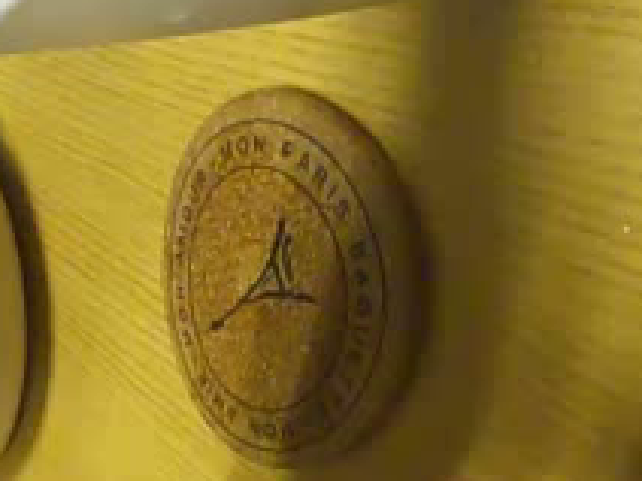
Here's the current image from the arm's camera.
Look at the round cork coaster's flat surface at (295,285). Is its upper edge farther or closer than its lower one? Closer.
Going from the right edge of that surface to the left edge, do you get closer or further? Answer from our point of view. Further.
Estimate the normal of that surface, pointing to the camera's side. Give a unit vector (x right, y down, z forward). (-0.73, 0.16, -0.66)
